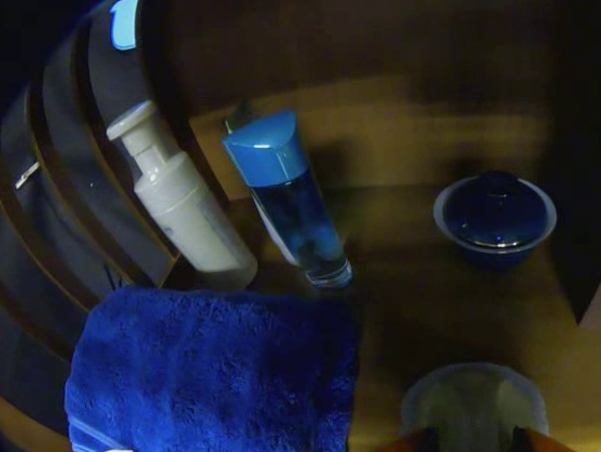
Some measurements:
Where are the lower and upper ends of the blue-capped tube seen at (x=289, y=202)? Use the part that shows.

(x=339, y=290) and (x=249, y=113)

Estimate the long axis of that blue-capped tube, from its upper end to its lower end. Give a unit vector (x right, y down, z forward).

[0.36, 0.70, 0.62]

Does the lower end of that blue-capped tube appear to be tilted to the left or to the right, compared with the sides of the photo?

right

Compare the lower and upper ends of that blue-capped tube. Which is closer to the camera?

upper

